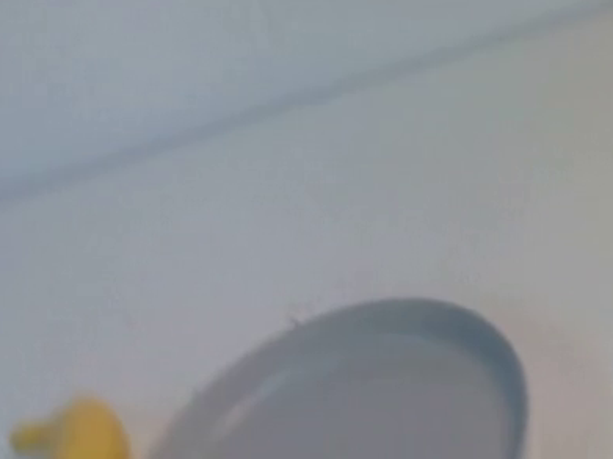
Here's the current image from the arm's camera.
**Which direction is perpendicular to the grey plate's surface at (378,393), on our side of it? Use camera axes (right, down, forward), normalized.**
x=-0.41, y=-0.75, z=-0.53

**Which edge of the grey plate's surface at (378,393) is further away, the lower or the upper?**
upper

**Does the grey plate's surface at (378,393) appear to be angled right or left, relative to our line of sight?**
left

